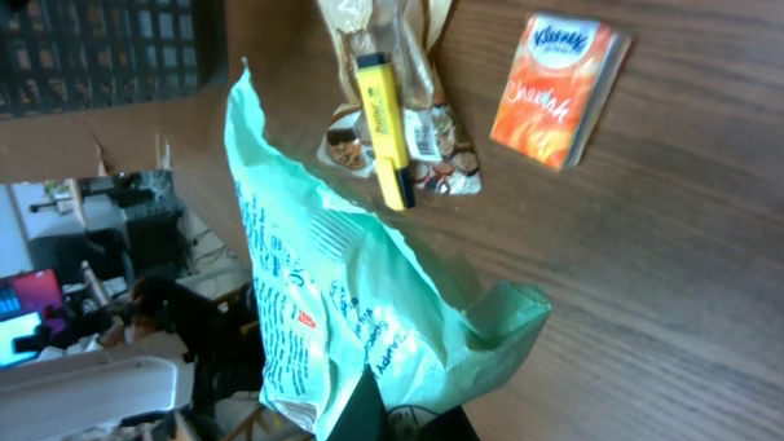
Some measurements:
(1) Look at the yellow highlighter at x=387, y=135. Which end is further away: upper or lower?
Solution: The lower end
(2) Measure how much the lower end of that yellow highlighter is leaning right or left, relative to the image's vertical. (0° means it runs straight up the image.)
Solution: 10° right
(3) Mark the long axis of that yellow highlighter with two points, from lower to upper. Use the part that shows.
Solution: x=400, y=210 and x=373, y=53
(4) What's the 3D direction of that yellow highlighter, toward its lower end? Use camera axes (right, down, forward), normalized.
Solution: (0.17, 0.92, 0.35)
